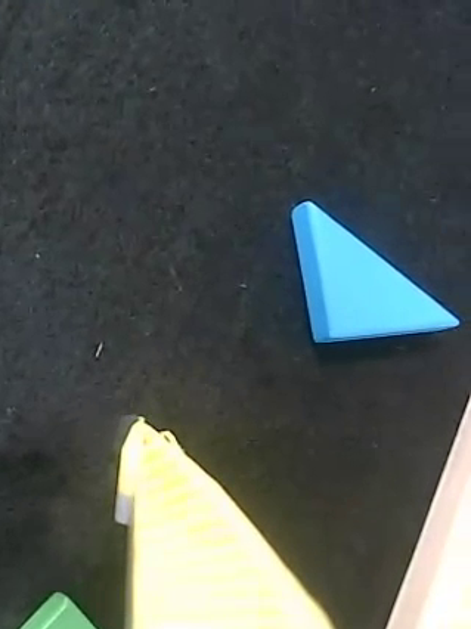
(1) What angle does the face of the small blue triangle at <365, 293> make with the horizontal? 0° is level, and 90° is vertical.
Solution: 2°
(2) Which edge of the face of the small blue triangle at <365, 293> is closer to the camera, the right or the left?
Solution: the left edge
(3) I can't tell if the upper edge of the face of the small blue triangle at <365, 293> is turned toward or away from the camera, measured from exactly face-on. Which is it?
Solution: away from the camera
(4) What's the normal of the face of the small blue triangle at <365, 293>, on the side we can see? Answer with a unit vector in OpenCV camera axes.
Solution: [0.40, -0.15, -0.90]
